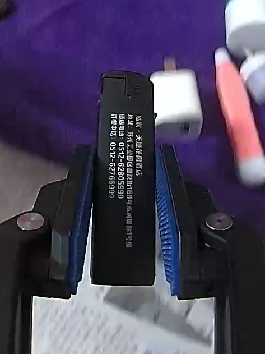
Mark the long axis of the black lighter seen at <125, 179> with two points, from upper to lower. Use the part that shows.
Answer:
<127, 71> and <123, 285>
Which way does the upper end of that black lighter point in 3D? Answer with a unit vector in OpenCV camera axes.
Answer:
[0.01, -0.97, 0.25]
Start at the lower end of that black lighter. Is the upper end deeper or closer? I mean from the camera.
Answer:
deeper
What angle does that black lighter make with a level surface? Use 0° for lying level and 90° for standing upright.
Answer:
4°
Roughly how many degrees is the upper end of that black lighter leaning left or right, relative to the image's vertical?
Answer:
right by 1°
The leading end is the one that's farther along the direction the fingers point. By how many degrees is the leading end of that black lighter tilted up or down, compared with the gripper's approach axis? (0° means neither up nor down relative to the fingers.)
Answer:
up by 43°
